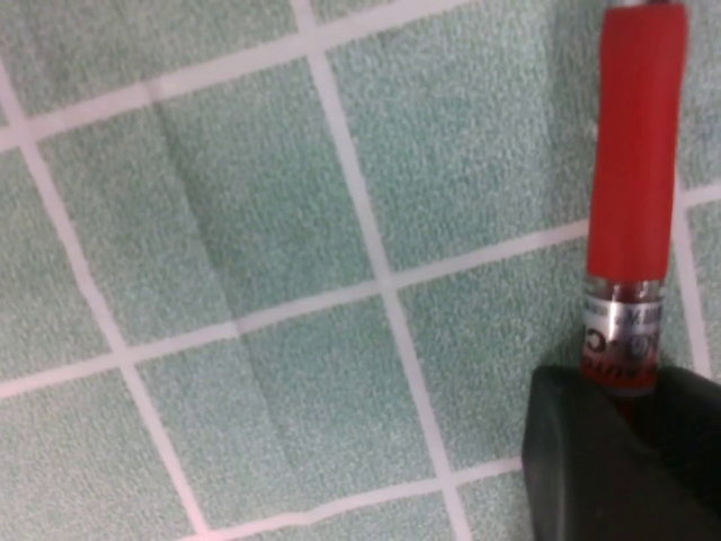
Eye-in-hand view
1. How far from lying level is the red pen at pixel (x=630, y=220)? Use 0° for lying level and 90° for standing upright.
3°
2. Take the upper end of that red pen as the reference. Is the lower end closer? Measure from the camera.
nope
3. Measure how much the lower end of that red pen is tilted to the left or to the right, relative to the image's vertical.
4° to the left
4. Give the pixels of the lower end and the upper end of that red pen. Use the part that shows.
(x=614, y=424) and (x=647, y=4)
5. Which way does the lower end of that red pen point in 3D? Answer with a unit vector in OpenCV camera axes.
[0.01, 0.98, 0.22]
